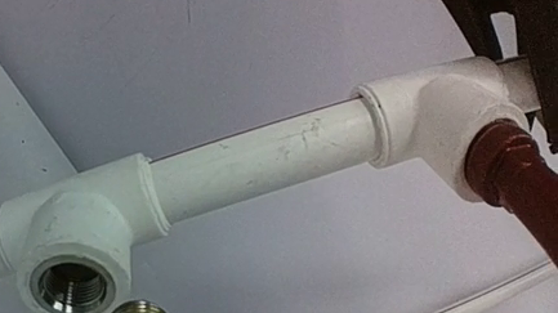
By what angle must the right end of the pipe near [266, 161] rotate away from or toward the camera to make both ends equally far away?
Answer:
turn it 11° toward the camera
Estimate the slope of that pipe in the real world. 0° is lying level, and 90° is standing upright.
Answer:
87°
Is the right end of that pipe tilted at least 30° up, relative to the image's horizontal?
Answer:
no
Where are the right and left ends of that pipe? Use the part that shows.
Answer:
[374, 126] and [158, 197]
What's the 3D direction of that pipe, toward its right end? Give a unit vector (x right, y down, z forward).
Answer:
x=0.93, y=-0.31, z=0.21
